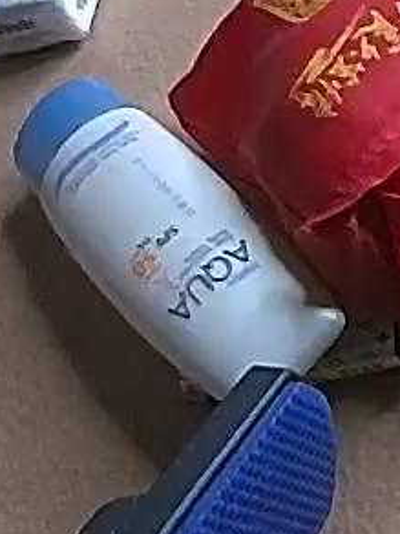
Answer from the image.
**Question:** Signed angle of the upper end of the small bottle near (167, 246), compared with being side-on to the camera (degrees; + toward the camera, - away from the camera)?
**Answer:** -47

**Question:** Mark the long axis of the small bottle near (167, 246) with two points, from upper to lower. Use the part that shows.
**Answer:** (46, 97) and (297, 388)

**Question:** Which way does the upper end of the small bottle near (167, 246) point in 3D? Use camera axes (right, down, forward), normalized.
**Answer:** [-0.50, -0.53, 0.69]

